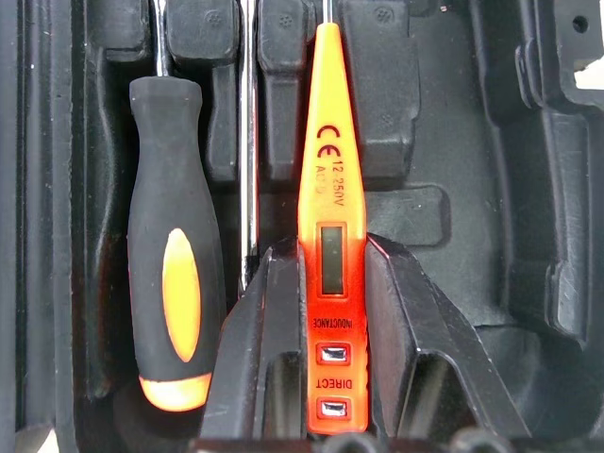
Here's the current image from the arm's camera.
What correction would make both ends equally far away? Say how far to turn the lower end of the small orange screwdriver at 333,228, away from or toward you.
Turn it 3 degrees away from me.
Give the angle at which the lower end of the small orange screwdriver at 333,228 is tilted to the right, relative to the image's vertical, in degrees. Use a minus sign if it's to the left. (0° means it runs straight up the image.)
2
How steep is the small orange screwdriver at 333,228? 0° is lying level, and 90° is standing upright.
0 degrees.
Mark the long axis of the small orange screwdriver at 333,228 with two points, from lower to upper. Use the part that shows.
339,434 and 326,22
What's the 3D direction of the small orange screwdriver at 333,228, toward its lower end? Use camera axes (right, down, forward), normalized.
x=0.03, y=1.00, z=-0.04
